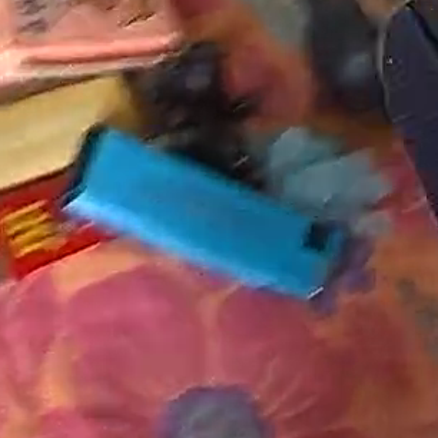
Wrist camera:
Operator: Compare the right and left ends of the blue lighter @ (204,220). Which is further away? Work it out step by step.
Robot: Ends: right (334,272); left (75,161)
Axis, left to right (right, down, forward): (0.85, 0.39, 0.37)
Result: right
